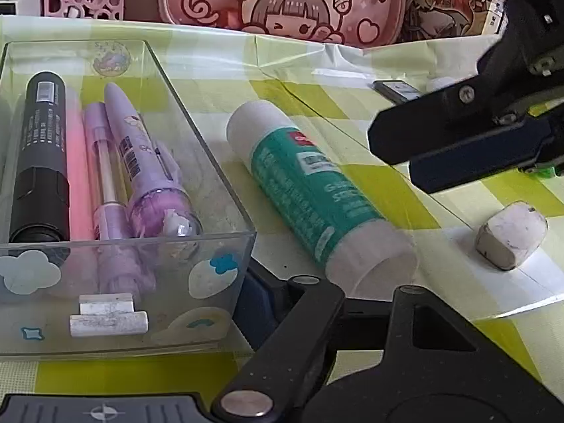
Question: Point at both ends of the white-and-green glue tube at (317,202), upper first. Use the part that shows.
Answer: (234,112) and (396,294)

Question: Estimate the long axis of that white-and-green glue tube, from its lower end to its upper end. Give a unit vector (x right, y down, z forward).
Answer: x=-0.46, y=-0.56, z=0.69

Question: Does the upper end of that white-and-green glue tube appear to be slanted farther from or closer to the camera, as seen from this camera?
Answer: farther

